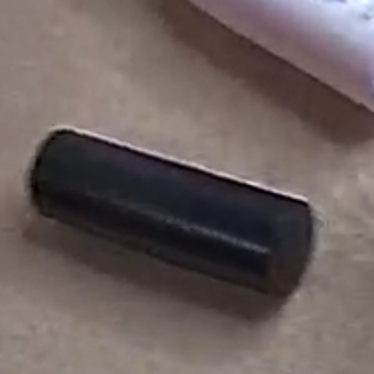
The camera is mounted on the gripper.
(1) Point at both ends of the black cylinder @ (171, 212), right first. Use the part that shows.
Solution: (309, 260) and (34, 162)
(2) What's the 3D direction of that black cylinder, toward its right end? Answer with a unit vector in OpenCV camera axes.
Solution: x=0.83, y=0.27, z=-0.48
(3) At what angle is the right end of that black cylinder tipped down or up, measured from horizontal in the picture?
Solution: 20 deg down
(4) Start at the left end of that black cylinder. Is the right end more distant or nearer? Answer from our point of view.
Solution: nearer
